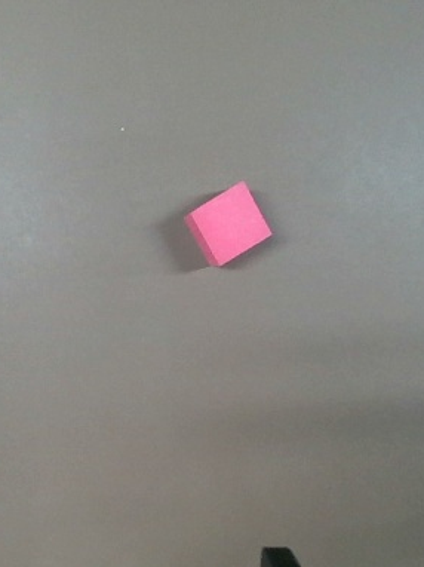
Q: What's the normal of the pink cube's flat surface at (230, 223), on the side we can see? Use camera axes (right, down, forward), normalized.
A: (0.15, 0.04, -0.99)
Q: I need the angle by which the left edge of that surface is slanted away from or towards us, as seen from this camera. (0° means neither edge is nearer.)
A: towards by 10°
